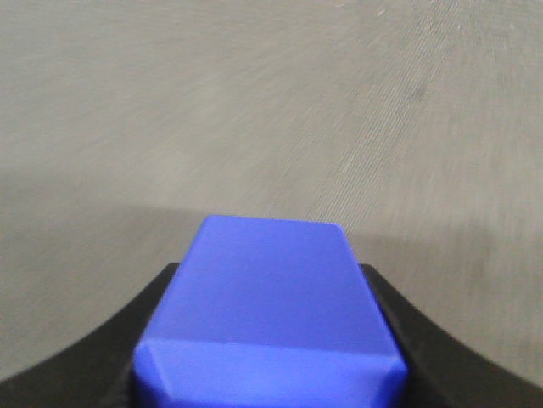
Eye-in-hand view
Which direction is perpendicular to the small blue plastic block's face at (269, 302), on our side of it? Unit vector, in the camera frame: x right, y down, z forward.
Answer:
[0.06, -0.93, -0.36]
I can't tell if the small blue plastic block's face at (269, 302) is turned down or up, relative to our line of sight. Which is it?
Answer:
up
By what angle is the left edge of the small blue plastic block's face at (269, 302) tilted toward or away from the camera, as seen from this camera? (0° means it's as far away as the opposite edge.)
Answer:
6° toward
